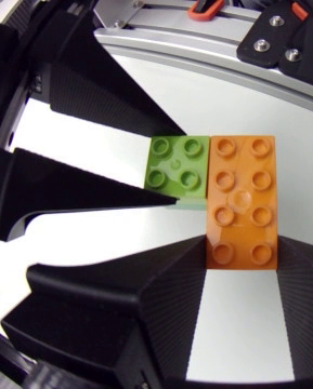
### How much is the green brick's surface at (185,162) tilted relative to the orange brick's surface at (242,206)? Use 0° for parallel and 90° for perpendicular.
0 deg

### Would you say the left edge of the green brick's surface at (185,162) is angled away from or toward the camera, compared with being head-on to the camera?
away

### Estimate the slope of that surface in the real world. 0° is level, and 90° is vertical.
2 deg

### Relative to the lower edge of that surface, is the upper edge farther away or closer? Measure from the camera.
farther away

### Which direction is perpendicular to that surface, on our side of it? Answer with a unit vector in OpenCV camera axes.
x=-0.36, y=-0.21, z=-0.91

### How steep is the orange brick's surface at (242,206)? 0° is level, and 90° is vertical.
2 deg

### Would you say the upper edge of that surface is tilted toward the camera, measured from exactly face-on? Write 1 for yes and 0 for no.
0

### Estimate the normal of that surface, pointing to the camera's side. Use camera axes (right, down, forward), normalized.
x=-0.36, y=-0.21, z=-0.91

